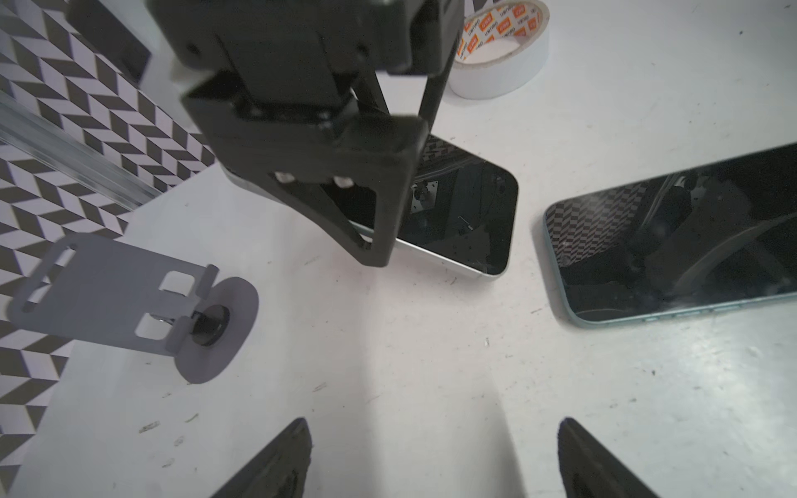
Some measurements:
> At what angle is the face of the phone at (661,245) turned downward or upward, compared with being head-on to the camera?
up by 30 degrees
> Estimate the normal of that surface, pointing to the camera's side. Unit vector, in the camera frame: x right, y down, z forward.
(-0.40, -0.48, -0.78)
